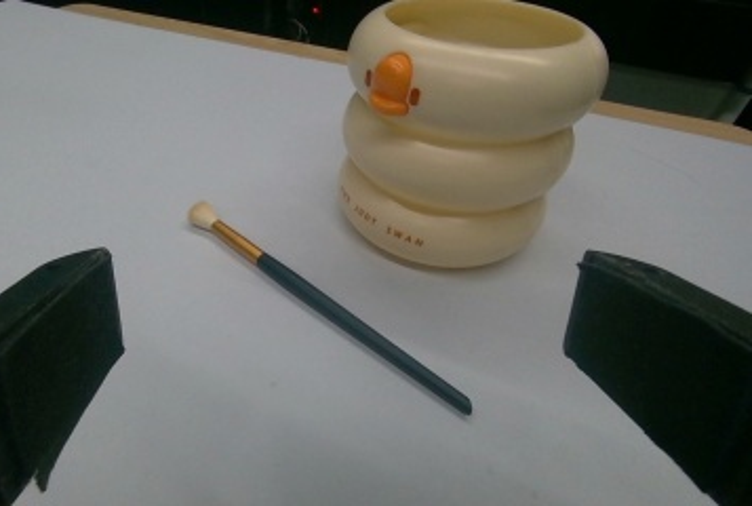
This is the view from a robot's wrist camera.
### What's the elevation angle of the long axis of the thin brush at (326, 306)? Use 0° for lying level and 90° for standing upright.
2 degrees

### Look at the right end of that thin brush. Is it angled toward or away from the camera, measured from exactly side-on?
toward

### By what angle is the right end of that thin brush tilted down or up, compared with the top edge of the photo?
36 degrees down

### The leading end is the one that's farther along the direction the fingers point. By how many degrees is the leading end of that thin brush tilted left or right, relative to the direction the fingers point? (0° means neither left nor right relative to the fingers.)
50 degrees left

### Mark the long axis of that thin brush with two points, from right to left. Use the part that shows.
(472, 411) and (191, 208)

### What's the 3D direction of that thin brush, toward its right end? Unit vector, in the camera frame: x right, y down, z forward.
[0.80, 0.49, -0.36]

